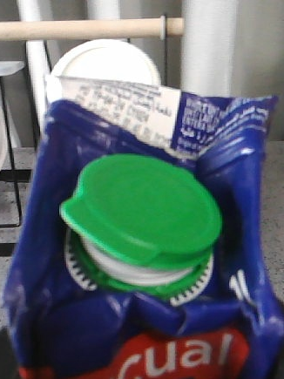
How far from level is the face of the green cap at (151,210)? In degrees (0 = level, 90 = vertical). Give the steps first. Normal (right, down, forward): (0.26, -0.70, -0.67)
Up: (-0.06, -0.84, -0.55)
Result: 21 deg.
